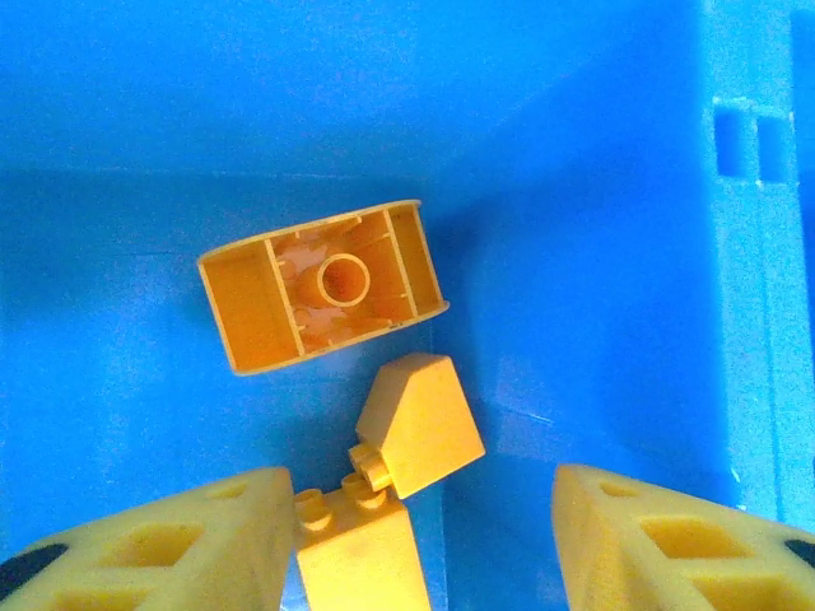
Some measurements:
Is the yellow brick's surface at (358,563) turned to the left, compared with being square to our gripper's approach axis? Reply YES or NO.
NO

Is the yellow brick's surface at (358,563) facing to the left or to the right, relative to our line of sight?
To the right

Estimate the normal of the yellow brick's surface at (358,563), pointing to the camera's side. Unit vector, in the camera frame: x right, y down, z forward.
[0.35, -0.03, -0.94]

